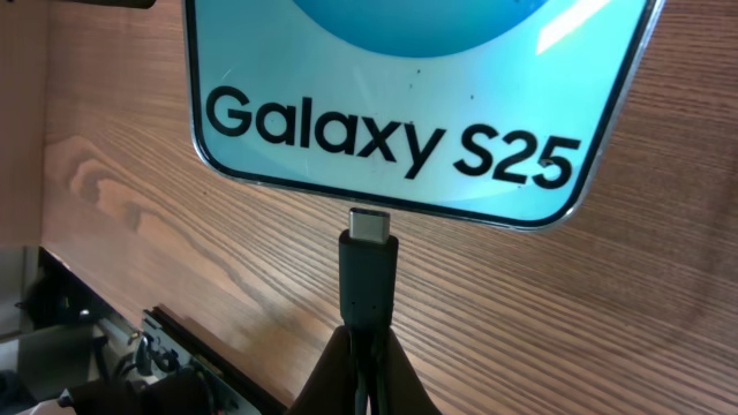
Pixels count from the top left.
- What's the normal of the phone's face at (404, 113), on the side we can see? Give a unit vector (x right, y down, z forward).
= x=-0.15, y=0.34, z=-0.93
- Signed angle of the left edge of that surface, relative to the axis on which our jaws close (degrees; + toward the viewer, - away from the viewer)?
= -9
